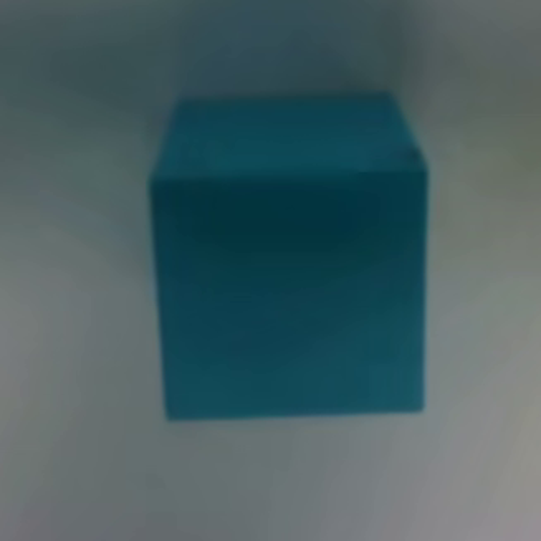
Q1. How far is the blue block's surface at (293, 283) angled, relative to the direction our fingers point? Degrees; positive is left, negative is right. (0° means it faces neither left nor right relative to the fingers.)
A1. 2

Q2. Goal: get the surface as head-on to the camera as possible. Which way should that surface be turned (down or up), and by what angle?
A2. turn it up by 26 deg

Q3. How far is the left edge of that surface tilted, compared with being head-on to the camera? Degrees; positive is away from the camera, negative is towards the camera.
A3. 0

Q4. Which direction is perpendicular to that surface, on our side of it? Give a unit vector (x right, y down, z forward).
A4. x=-0.02, y=0.43, z=-0.90

